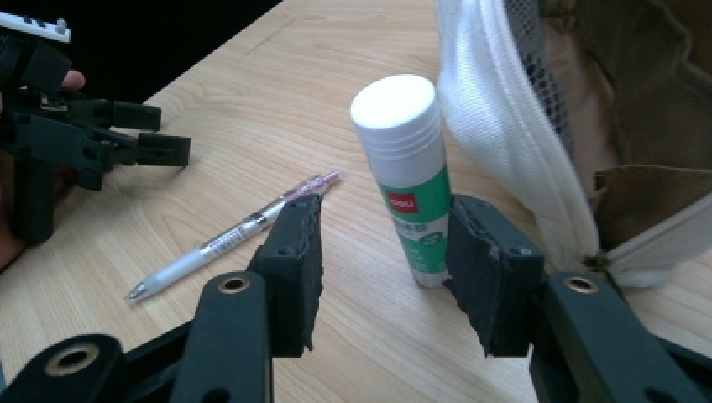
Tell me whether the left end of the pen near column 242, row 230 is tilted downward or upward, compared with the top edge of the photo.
down
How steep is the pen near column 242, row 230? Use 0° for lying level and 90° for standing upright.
1°
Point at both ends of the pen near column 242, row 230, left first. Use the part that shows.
column 128, row 302 and column 337, row 169
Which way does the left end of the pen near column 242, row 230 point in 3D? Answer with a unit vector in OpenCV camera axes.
x=-0.83, y=0.54, z=-0.10
